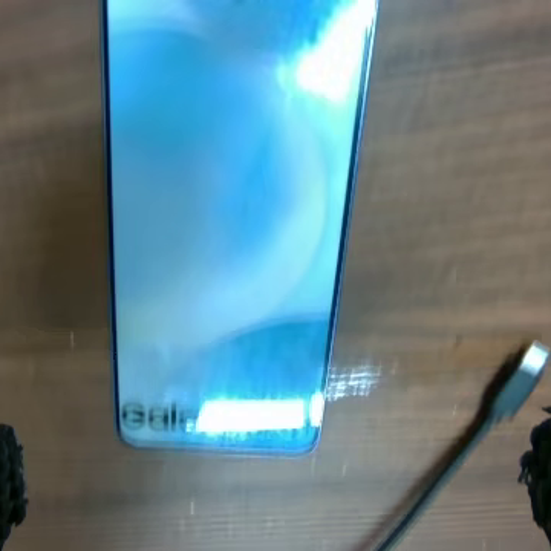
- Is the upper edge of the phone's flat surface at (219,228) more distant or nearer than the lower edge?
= Nearer.
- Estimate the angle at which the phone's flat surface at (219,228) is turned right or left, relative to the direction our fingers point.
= Right by 2°.
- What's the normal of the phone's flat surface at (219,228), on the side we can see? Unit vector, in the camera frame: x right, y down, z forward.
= (0.05, 0.34, -0.94)
